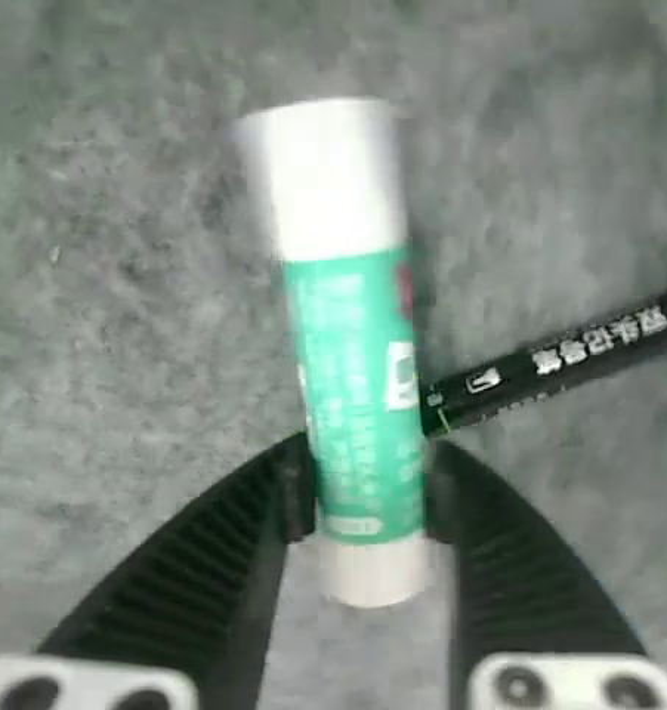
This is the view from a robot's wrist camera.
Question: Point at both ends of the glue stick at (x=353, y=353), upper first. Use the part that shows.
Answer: (x=326, y=99) and (x=379, y=606)

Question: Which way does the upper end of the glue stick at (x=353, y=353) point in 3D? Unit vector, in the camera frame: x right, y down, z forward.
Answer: (-0.11, -0.94, -0.33)

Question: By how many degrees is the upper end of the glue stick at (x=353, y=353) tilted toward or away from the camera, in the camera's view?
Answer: 22 degrees toward

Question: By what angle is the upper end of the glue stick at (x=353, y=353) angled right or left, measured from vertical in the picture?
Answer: 6 degrees left

